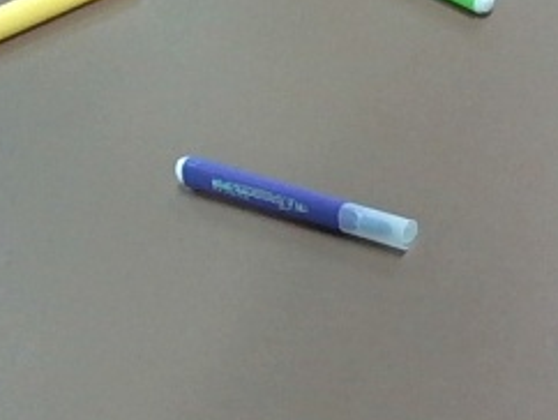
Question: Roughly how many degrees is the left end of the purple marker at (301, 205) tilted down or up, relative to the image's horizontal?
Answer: Up by 17 deg

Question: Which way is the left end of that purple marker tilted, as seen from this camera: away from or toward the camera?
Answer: Away from the camera

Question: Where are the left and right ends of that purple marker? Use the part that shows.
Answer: (175, 167) and (415, 239)

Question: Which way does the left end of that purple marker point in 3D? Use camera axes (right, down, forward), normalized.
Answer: x=-0.80, y=-0.24, z=0.55

